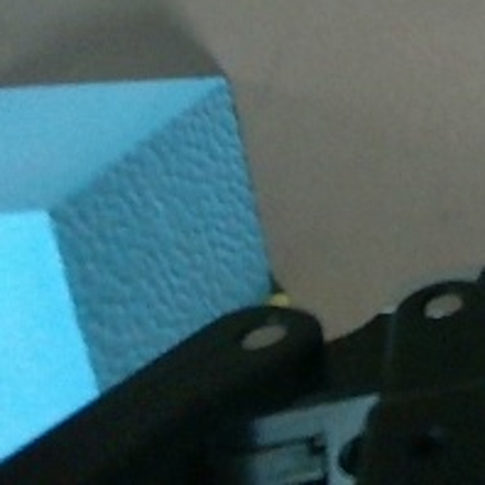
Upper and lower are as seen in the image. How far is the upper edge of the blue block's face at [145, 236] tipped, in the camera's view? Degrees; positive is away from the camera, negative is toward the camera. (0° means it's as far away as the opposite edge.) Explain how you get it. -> Normal (right, down, forward): (0.88, 0.00, -0.48)
Result: -1
